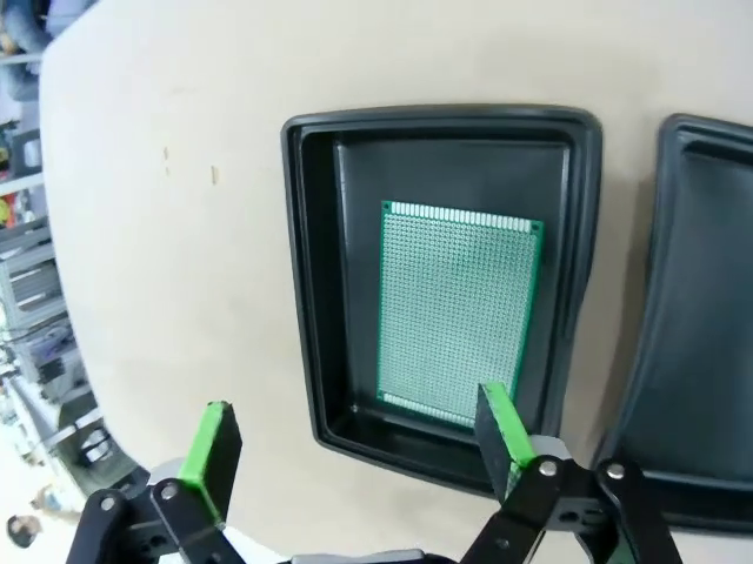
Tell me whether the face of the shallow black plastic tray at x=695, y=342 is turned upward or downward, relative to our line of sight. Downward
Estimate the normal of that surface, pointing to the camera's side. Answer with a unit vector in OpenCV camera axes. [-0.46, 0.31, -0.83]
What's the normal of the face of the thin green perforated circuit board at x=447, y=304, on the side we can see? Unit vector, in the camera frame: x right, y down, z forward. [-0.47, 0.32, -0.82]
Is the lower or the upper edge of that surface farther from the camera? The lower edge
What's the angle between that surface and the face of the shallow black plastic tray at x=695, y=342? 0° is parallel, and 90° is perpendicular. 1°
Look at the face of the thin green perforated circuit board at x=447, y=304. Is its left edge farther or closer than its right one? Farther
